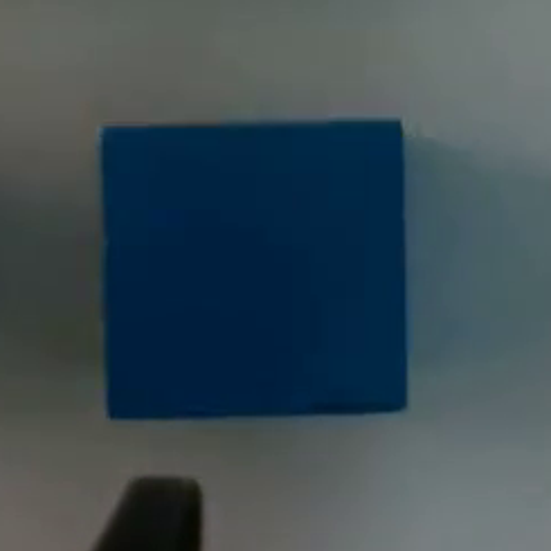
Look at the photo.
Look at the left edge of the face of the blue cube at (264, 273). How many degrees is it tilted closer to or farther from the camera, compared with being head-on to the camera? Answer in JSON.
{"direction": "farther", "degrees": 1}
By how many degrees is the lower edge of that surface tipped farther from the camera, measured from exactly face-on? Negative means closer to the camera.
1
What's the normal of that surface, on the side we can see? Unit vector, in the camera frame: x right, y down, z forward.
[-0.01, 0.02, -1.00]
